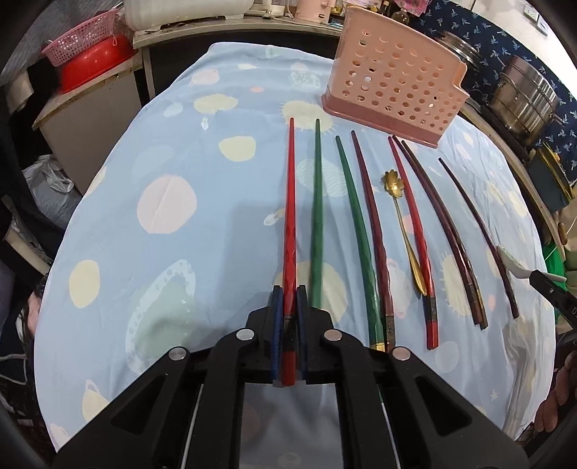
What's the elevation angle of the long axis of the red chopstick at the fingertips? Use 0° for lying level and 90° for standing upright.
4 deg
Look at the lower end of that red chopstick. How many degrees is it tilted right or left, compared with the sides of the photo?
0 deg
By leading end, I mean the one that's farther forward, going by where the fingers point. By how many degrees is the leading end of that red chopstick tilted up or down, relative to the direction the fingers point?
Up by 41 deg
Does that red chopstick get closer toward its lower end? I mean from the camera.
Yes
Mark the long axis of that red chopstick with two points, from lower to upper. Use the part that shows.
289,385 and 291,118
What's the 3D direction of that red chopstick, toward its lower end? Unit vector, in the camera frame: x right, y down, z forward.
x=-0.01, y=0.83, z=-0.55
